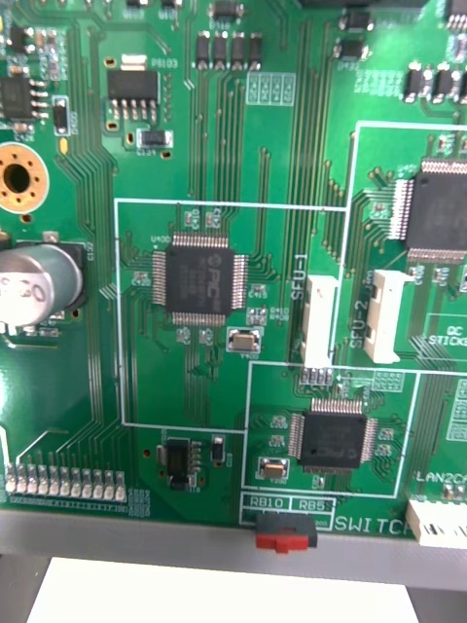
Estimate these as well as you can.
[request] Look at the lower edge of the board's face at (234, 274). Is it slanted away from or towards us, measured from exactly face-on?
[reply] Away.
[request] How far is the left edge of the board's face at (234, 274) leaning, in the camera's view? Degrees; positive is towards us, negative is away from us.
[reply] -2
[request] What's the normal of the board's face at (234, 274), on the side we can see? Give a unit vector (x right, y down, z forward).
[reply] x=-0.04, y=0.27, z=-0.96
